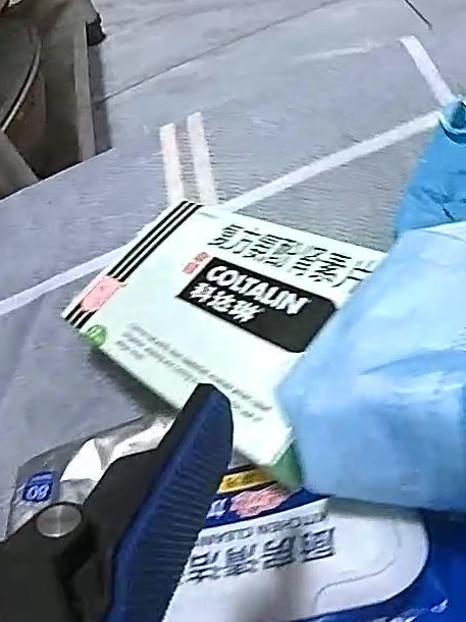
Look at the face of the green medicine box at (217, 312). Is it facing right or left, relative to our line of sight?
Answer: Left
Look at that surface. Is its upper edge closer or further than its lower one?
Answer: Further
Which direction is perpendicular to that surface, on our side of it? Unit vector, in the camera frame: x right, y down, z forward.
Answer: (-0.47, -0.63, -0.62)
